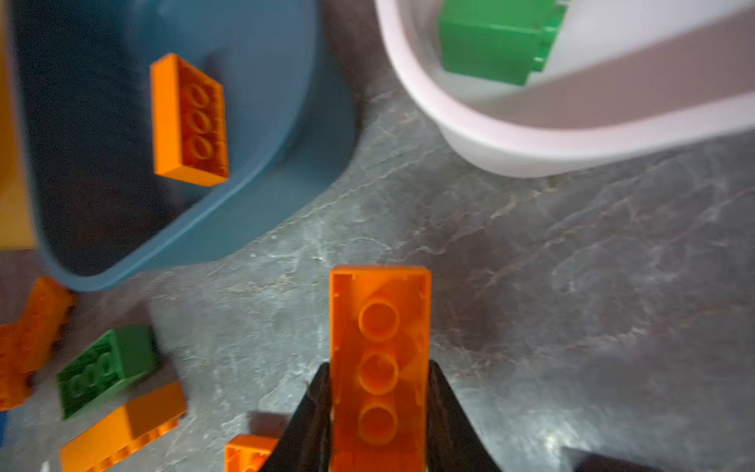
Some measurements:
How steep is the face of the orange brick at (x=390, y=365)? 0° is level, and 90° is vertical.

17 deg

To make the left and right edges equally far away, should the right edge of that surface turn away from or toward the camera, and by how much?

turn it 2 deg toward the camera

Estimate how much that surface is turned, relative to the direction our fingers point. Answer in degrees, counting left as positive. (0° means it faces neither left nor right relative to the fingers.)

2

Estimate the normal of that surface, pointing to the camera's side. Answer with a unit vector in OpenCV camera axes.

[-0.01, -0.01, -1.00]

